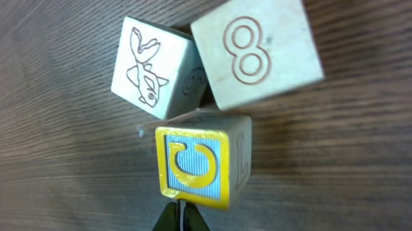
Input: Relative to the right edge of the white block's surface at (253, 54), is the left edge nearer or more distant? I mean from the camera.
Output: more distant
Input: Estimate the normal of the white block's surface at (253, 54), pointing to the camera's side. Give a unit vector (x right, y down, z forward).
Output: (-0.39, 0.19, -0.90)
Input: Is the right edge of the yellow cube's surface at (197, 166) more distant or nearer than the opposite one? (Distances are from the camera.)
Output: nearer
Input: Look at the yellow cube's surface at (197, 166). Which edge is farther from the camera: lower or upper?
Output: lower
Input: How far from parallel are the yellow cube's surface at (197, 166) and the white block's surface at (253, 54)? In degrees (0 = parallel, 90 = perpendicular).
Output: 1 deg
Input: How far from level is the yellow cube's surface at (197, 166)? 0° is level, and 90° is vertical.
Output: 1 deg
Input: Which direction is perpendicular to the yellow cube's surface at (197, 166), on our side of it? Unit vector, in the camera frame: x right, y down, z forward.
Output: (-0.39, 0.20, -0.90)
